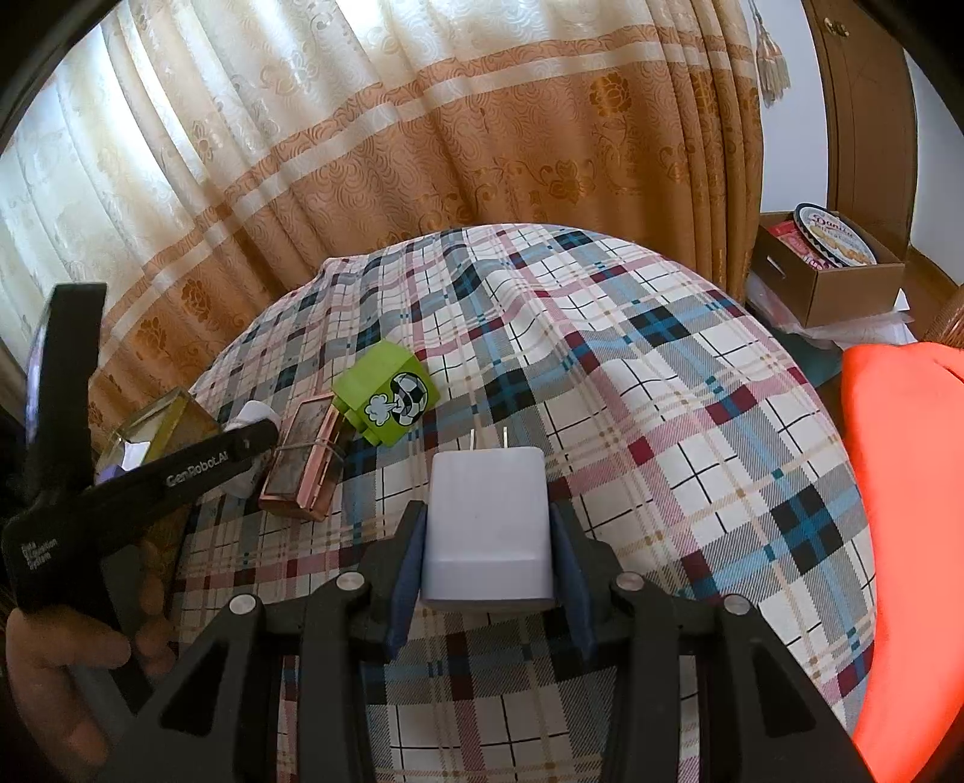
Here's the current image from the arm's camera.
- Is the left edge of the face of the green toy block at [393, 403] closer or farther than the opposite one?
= closer
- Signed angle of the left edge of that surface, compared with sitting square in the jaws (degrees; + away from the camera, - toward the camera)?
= -42
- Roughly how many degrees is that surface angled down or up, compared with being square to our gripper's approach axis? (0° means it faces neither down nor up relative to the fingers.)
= 15 degrees down
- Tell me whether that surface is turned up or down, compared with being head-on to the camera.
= down
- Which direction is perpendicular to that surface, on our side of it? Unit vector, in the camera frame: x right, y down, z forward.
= x=0.66, y=0.33, z=-0.68
